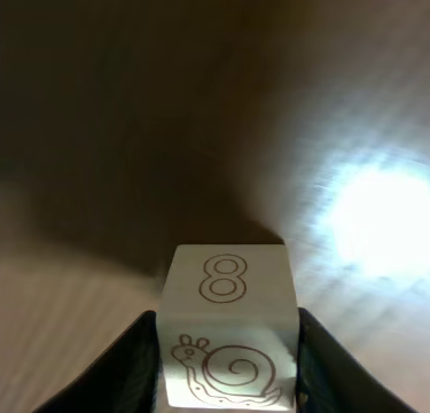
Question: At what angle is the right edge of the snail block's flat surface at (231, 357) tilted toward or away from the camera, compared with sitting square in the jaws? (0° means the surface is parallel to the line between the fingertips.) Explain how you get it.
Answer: Normal (right, down, forward): [-0.08, 0.38, -0.92]
Line between the fingertips: [1.00, 0.01, -0.02]
Result: Toward by 4°.

